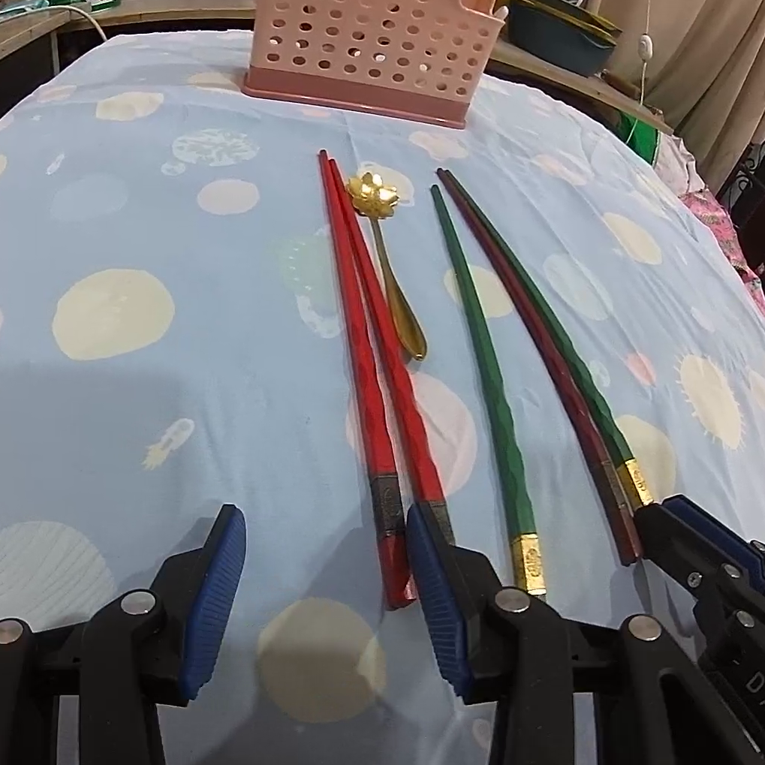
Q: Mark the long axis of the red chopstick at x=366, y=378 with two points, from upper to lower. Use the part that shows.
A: x=323, y=151 and x=400, y=607
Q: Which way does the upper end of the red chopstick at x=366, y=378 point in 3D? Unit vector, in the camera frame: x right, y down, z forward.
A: [-0.16, -0.83, 0.54]
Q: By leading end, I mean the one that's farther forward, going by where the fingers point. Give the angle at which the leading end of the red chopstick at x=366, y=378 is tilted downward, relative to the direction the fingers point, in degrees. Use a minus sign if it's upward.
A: -42
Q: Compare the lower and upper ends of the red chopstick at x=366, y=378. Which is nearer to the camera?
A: The lower end
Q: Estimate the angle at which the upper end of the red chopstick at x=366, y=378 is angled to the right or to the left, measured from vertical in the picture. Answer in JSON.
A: {"direction": "left", "degrees": 10}
